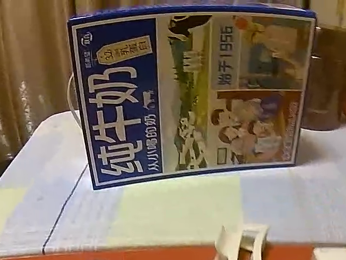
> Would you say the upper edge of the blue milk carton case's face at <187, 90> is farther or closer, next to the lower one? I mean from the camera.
Closer.
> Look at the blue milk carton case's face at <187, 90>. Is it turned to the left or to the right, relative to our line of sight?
Right.
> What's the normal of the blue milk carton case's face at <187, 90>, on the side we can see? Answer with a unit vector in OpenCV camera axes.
(0.15, 0.38, -0.91)
